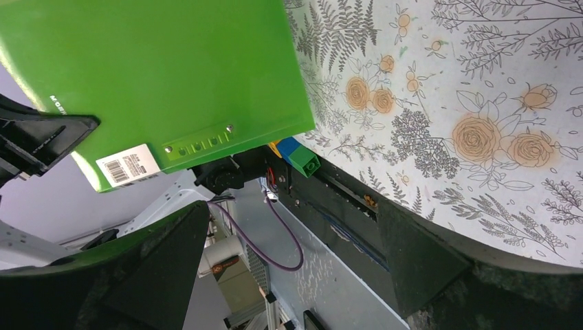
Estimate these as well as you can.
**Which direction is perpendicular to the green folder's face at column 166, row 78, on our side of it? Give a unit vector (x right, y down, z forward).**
[0.19, 0.37, -0.91]

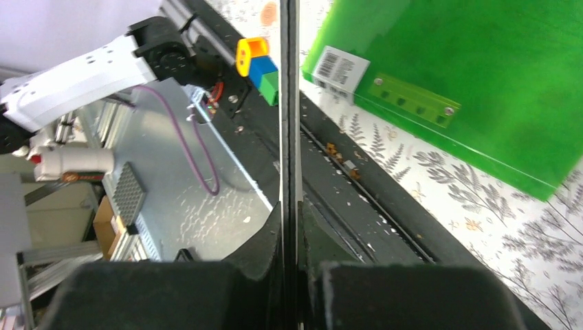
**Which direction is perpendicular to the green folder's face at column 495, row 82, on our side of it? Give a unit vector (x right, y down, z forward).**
[-0.60, -0.05, -0.80]

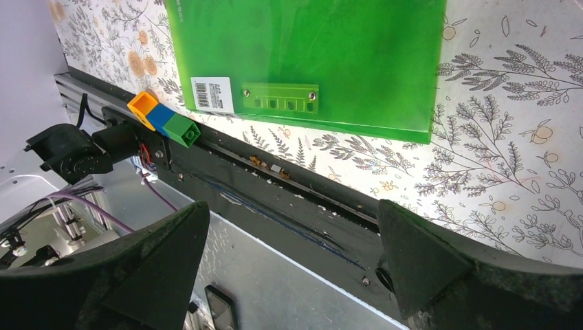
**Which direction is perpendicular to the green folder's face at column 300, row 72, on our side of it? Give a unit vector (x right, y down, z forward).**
[-0.54, 0.31, -0.78]

